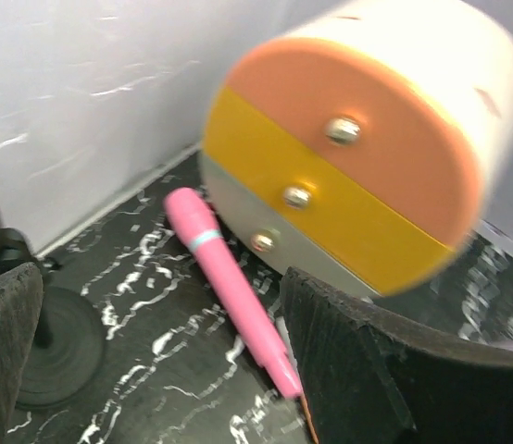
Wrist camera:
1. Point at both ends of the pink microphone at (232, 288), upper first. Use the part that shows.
(175, 190) and (295, 398)
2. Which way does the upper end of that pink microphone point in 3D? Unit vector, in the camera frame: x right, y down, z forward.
(-0.52, -0.82, 0.25)
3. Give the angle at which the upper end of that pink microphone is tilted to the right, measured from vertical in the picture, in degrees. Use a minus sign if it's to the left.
-30
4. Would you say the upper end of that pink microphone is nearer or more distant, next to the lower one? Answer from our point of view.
more distant
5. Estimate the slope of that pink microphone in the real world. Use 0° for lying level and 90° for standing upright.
4 degrees
